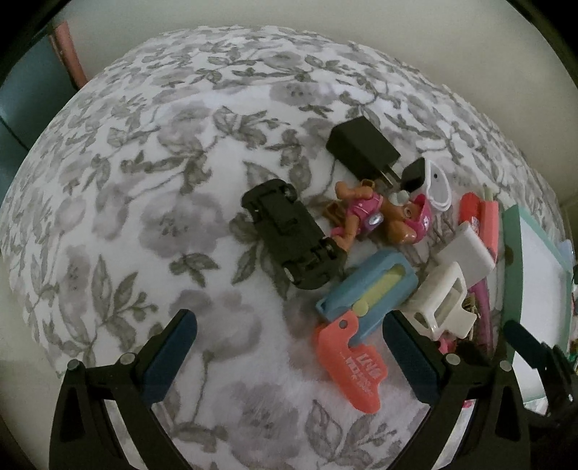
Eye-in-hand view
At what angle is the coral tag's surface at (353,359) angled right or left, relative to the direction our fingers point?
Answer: right by 5 deg
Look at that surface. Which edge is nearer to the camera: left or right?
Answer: left
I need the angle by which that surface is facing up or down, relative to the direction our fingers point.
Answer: up by 34 deg
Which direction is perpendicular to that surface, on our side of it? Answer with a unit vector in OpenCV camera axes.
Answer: (0.09, -0.38, -0.92)
